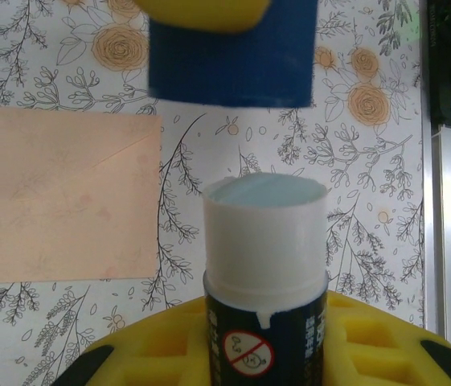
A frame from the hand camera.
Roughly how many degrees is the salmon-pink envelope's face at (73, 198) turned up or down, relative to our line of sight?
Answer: Up by 12 degrees.
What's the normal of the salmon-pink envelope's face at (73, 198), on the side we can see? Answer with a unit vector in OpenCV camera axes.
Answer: [0.12, -0.21, -0.97]
